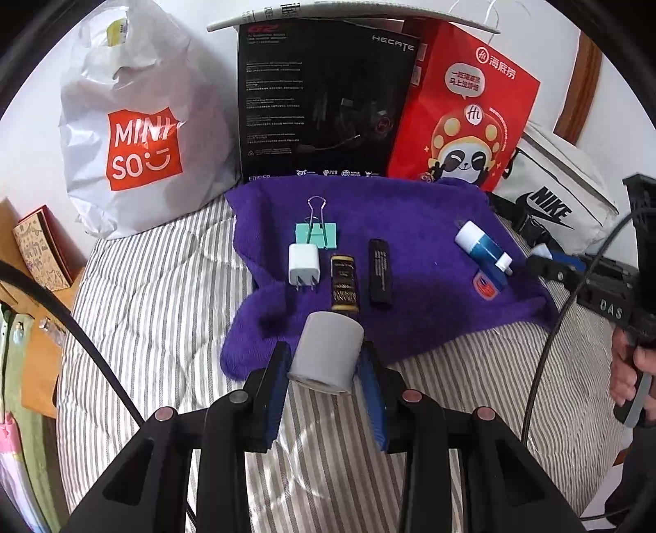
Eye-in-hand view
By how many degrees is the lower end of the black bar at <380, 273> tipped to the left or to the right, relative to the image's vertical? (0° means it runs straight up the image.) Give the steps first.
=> Ends: lower <381, 308>; upper <377, 238>
Result: To the right by 3°.
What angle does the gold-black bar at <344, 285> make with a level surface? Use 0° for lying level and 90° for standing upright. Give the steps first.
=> Ends: upper <342, 254>; lower <345, 316>
Axis, lower to upper (right, down, forward): (0.00, -0.77, 0.64)
Up: (0.11, -0.62, -0.78)
Result: 1°.
